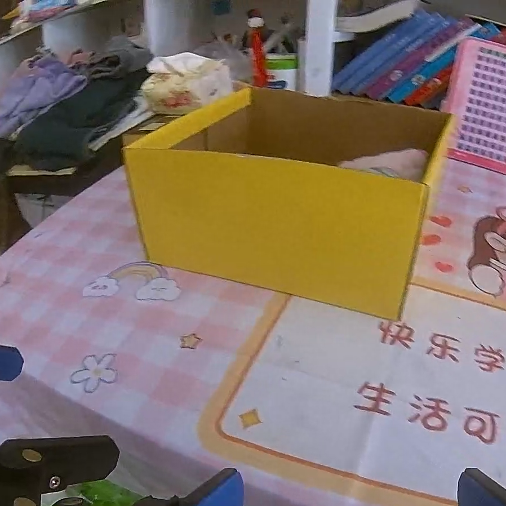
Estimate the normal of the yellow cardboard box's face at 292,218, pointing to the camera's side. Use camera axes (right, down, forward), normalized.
[-0.44, 0.55, -0.71]
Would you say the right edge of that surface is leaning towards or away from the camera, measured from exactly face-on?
towards
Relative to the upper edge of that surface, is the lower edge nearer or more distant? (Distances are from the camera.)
more distant
